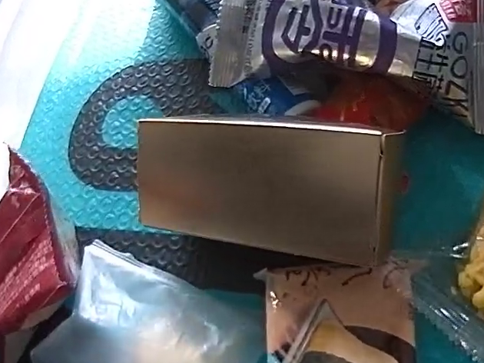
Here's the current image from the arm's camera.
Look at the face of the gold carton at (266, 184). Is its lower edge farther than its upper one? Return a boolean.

True

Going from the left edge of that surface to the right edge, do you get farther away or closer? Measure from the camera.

Closer

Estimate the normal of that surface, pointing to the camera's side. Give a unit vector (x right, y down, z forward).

[-0.49, 0.15, -0.86]

